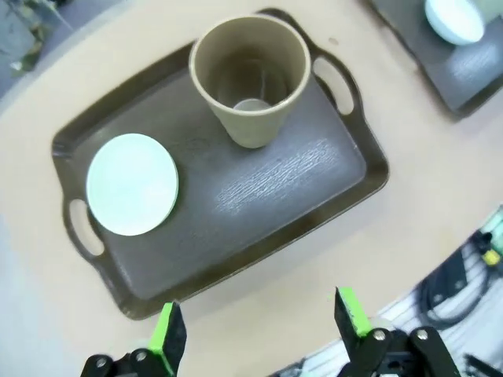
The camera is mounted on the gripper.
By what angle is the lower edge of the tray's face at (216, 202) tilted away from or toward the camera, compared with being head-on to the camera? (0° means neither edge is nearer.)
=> Toward the camera by 1°
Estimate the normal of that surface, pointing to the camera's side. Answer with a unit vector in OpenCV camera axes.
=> [0.08, -0.06, -1.00]
